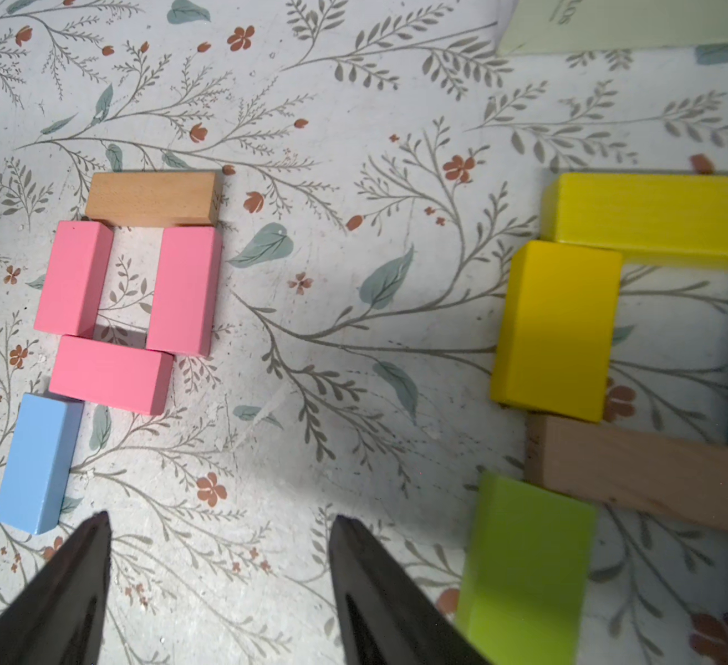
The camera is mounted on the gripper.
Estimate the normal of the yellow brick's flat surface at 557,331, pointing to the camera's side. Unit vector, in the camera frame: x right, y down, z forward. (0.08, -0.19, -0.98)
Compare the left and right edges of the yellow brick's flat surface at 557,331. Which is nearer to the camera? Left
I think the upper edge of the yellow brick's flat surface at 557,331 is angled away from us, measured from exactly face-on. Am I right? Yes
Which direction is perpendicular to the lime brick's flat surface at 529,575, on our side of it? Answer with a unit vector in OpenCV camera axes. (0.07, -0.19, -0.98)
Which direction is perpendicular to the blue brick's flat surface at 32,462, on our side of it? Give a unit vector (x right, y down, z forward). (0.09, -0.20, -0.98)
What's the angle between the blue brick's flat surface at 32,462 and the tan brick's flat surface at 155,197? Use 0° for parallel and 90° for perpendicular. 2 degrees
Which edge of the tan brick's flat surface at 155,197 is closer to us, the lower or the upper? Lower
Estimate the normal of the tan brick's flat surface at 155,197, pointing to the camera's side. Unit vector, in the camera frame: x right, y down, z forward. (0.08, -0.16, -0.98)
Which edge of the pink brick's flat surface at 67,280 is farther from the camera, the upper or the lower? Upper
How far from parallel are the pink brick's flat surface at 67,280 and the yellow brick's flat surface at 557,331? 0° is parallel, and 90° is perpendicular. 1 degree
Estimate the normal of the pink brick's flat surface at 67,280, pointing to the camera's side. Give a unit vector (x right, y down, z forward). (0.10, -0.17, -0.98)
